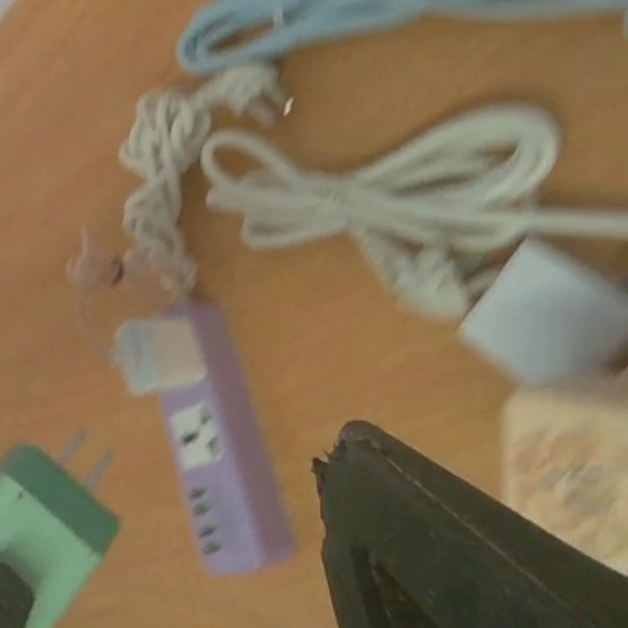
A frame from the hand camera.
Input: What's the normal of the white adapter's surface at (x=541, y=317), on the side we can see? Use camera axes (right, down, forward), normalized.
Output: [-0.58, 0.04, -0.82]
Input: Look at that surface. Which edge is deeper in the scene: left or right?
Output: the left edge
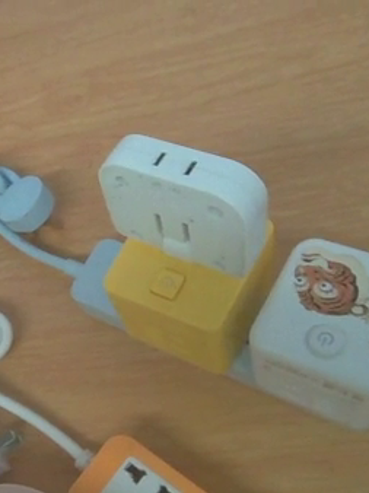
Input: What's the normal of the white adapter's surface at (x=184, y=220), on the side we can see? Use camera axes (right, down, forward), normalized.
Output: [-0.46, 0.76, -0.46]
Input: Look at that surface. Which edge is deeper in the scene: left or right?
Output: the left edge
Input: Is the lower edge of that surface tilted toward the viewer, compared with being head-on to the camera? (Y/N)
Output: N
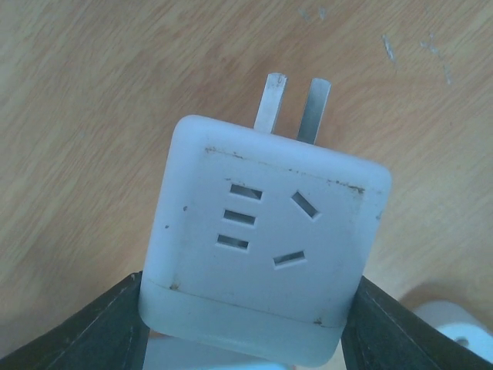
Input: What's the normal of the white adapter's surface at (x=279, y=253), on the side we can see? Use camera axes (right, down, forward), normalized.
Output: [-0.01, 0.10, -0.99]
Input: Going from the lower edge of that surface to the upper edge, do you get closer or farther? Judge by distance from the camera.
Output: closer
